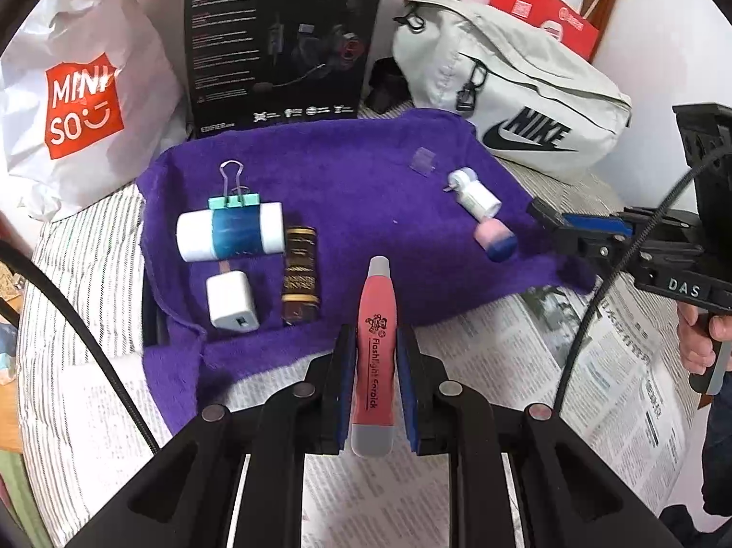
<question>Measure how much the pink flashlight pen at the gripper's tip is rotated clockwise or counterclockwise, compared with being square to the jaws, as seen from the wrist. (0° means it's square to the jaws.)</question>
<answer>3 degrees CW</answer>
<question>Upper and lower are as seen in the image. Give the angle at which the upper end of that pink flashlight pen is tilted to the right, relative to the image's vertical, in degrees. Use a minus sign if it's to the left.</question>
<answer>3</answer>
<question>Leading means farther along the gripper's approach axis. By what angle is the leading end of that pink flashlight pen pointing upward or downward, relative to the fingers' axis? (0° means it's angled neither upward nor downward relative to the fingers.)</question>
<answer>49 degrees up</answer>
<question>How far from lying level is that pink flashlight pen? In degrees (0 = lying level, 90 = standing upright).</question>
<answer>10 degrees</answer>
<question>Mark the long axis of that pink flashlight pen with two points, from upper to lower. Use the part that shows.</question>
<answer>[380, 256] and [371, 456]</answer>
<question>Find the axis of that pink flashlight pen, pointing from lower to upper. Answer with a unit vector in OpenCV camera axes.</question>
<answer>x=0.06, y=-0.92, z=0.39</answer>
